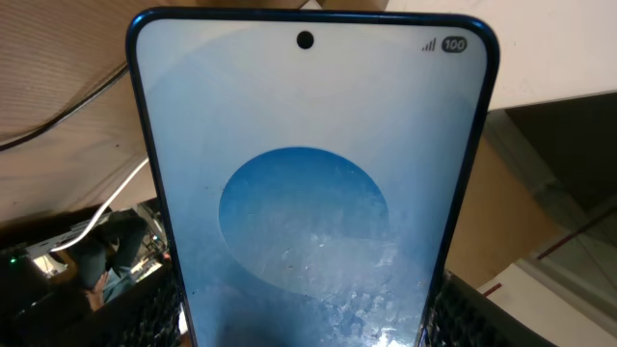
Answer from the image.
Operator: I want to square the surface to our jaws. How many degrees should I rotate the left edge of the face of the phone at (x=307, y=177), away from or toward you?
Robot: Turn it 2° toward me.
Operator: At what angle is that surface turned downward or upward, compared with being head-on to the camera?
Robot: 23° downward.
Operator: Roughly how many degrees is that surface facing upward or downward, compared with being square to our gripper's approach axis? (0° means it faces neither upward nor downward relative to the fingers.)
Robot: 4° upward.
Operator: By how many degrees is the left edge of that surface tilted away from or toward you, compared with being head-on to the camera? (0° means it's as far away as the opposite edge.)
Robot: 3° away from me.
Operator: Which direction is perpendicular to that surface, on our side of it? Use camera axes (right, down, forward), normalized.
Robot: [-0.05, 0.38, -0.92]
